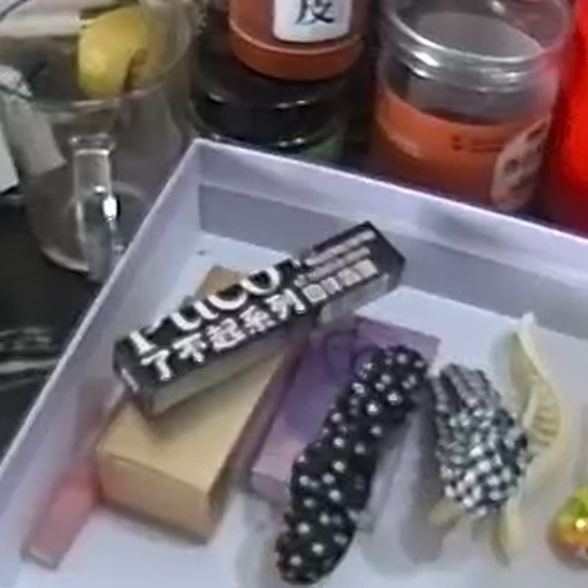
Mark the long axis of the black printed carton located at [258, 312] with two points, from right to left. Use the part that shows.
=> [396, 243] and [120, 382]
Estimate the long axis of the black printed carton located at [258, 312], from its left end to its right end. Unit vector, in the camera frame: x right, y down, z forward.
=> (0.80, -0.41, 0.44)
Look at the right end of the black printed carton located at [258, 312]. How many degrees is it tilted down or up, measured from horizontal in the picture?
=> Up by 27°.
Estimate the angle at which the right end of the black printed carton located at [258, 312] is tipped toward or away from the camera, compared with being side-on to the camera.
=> Away by 24°.
